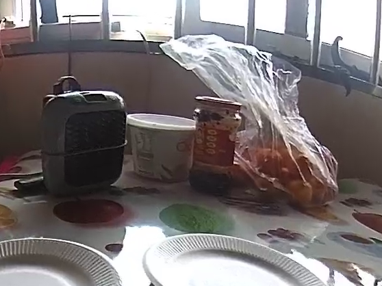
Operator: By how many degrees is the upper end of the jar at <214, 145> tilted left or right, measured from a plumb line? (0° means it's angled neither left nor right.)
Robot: 2 degrees right
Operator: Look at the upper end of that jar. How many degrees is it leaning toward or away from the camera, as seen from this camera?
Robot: 11 degrees toward the camera
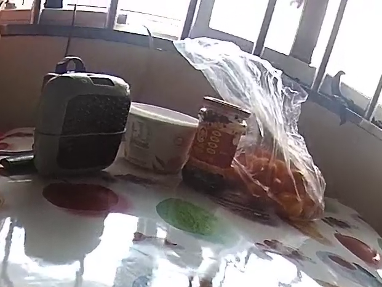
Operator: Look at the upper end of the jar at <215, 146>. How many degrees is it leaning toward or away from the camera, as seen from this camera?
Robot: 10 degrees toward the camera
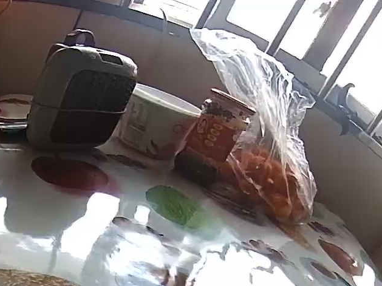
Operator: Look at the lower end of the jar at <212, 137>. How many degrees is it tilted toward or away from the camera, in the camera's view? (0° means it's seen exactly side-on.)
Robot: 11 degrees away from the camera
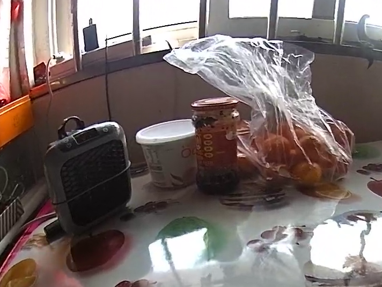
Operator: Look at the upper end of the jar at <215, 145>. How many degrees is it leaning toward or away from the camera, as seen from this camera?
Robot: 18 degrees toward the camera
